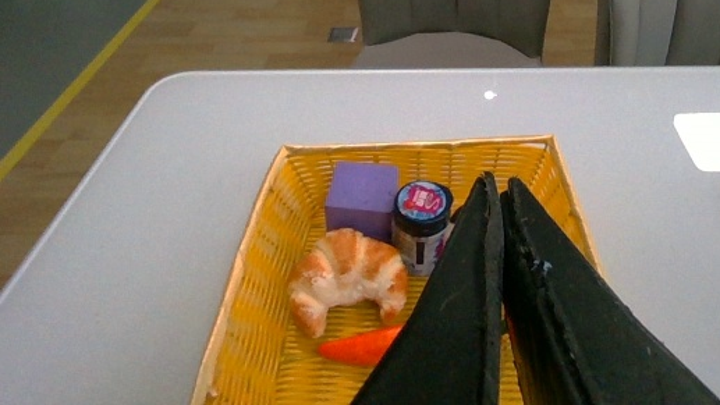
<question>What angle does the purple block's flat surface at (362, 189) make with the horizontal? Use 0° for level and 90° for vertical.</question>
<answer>2 degrees</answer>
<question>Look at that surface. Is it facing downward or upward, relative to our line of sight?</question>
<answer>Up</answer>
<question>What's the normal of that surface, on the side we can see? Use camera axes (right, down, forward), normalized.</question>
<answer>[-0.07, -0.68, -0.73]</answer>
